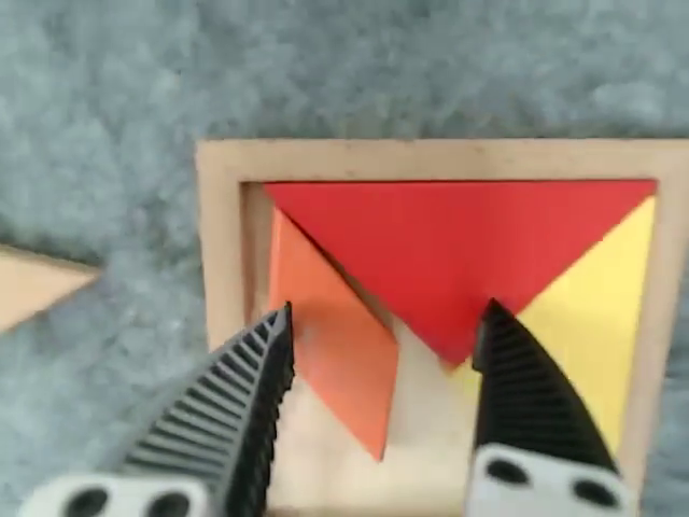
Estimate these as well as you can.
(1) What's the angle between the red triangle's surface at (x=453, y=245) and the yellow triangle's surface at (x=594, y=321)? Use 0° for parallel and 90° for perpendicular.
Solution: 2 degrees
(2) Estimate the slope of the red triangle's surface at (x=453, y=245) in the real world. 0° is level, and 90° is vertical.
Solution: 2 degrees
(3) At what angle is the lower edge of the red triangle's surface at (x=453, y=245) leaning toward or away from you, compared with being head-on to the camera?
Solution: Away from me by 13 degrees
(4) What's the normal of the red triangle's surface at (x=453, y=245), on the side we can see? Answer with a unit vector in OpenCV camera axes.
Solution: (0.05, 0.25, -0.97)
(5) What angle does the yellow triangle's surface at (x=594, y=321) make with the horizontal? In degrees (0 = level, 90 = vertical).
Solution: 2 degrees
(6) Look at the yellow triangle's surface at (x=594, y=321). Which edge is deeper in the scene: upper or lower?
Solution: The lower edge
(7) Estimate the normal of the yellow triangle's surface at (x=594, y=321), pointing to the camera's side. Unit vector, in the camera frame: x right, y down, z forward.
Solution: (0.01, 0.23, -0.97)
